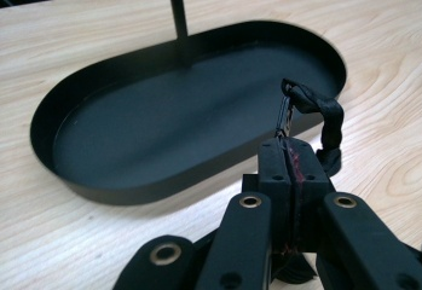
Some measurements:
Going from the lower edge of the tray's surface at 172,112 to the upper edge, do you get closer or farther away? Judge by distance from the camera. farther away
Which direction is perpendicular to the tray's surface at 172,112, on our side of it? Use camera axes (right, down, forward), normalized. [-0.06, -0.58, -0.82]
